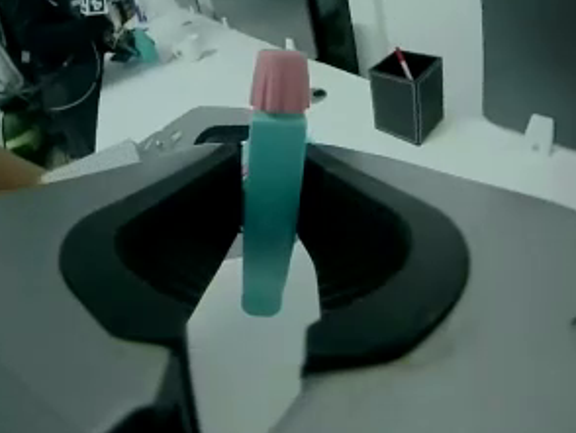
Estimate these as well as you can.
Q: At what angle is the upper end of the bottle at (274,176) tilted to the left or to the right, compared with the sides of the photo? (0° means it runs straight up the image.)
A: 5 degrees to the right
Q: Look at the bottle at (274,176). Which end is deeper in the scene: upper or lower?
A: The lower end
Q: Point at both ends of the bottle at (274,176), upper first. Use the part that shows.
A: (284,51) and (261,316)
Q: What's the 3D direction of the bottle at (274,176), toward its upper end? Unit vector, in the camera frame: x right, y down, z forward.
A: (0.09, -0.81, -0.58)
